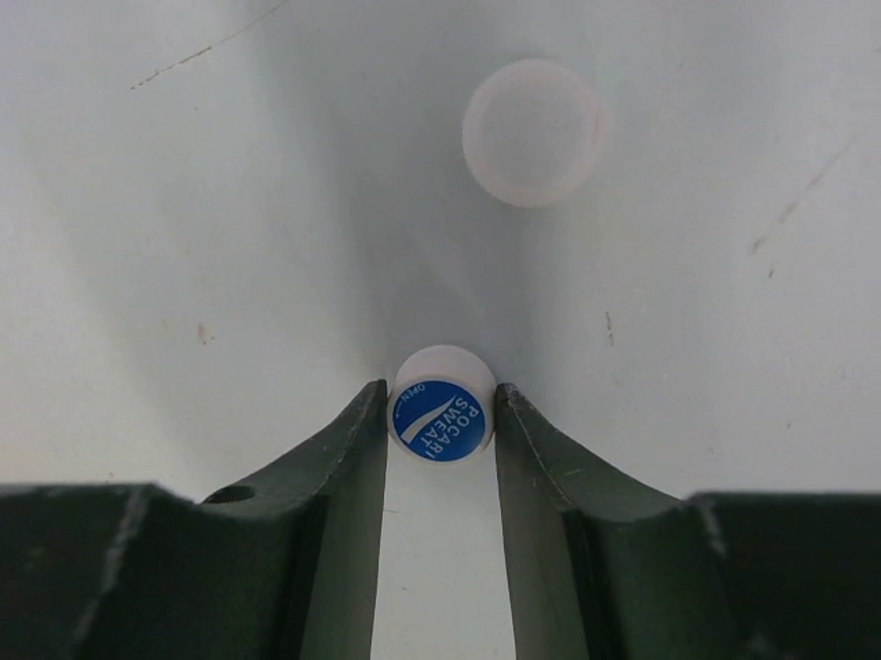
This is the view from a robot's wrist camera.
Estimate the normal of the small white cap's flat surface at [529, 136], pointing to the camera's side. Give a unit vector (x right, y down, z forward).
[-0.20, 0.34, -0.92]
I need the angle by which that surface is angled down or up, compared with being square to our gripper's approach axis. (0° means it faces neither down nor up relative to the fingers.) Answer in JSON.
{"direction": "up", "degrees": 31}
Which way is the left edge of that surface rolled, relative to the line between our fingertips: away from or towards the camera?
away
